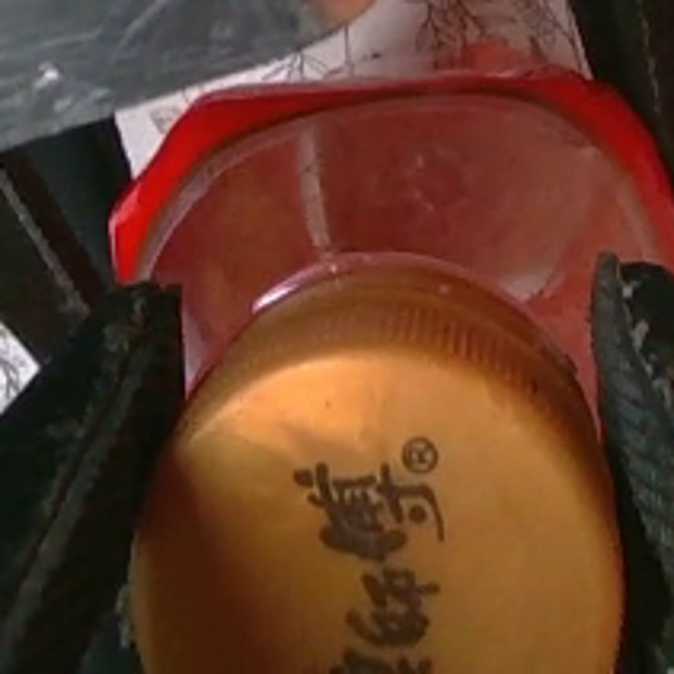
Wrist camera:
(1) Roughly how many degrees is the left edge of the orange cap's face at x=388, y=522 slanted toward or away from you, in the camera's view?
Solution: Away by 4 degrees
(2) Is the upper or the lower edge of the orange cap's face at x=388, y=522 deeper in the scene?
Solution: Lower
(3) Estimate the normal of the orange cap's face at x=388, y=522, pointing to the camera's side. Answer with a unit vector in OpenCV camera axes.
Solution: (-0.10, 0.36, -0.93)
